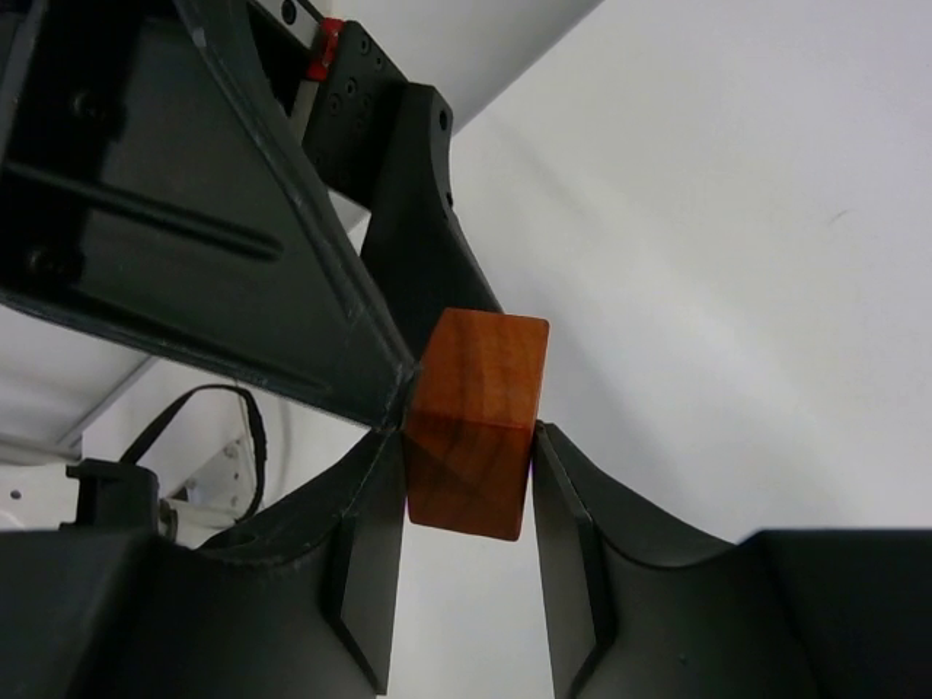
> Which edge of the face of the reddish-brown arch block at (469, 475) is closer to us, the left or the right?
Right
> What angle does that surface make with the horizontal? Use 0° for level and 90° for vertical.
55 degrees
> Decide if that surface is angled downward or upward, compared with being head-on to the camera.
Down
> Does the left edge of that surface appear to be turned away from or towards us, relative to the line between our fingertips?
Away
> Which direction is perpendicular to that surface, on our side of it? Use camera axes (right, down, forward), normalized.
[-0.18, 0.48, -0.86]
